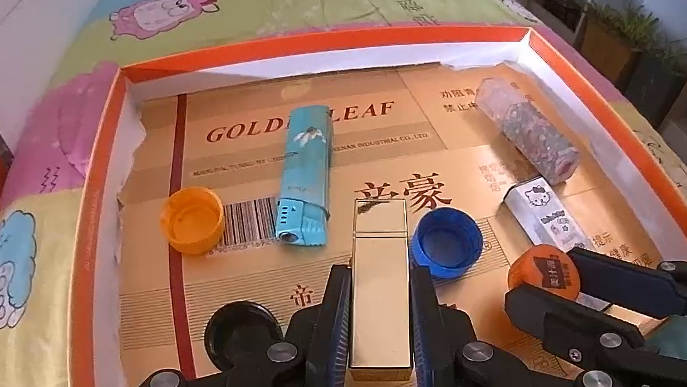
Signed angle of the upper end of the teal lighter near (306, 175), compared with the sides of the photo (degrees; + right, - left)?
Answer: 5
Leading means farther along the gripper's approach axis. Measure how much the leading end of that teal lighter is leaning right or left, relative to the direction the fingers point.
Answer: 4 deg left
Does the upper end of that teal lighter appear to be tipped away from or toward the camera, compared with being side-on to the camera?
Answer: away
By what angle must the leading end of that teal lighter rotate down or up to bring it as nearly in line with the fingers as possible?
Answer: turn it 35 deg down
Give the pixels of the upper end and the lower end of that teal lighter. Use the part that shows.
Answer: (313, 104) and (301, 245)
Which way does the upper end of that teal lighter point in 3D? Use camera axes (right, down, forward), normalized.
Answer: (0.00, -0.80, 0.60)
